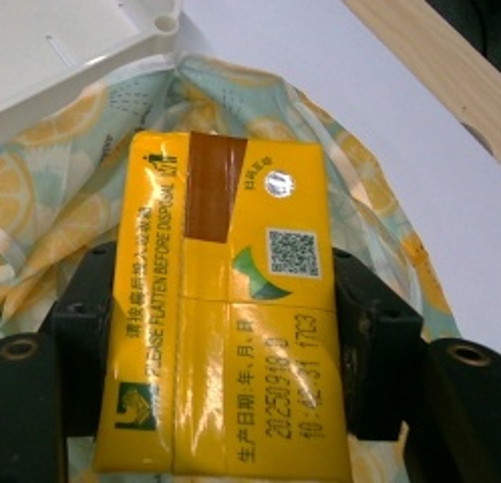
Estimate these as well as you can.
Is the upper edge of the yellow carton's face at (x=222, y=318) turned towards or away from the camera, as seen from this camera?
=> Away.
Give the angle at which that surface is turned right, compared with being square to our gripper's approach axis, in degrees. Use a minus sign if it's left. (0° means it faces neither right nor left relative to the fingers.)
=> 1
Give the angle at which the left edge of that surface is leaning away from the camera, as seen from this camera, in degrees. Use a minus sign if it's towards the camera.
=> -8
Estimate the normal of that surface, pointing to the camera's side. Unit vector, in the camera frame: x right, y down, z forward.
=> [0.19, -0.39, -0.90]
